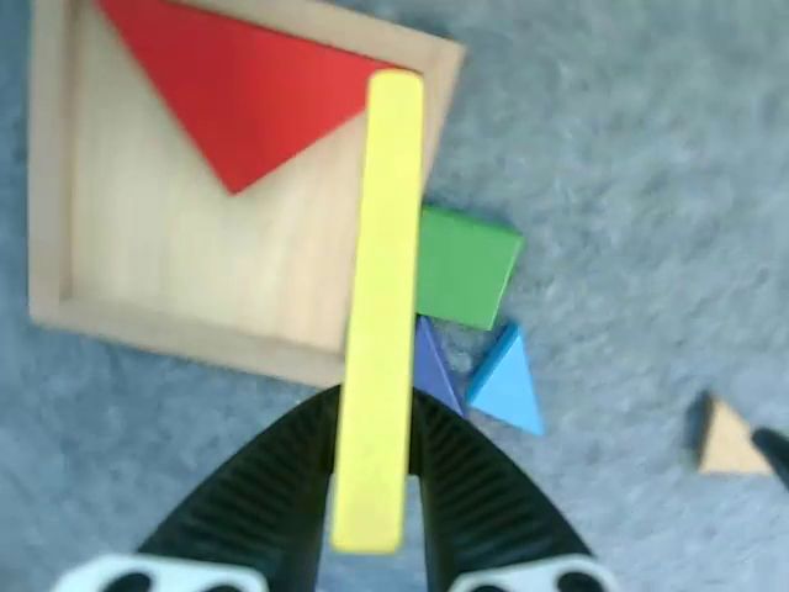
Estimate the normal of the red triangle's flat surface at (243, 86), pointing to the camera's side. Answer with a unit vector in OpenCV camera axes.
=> [-0.05, 0.34, -0.94]
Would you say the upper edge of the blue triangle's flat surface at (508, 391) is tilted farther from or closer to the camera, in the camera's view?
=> closer
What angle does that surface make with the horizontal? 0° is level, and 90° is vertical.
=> 7°
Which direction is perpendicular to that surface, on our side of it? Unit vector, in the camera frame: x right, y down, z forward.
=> [0.06, 0.33, -0.94]
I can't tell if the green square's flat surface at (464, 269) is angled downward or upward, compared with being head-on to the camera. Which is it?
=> down
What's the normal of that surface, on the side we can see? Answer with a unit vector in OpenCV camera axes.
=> [-0.06, 0.38, -0.92]
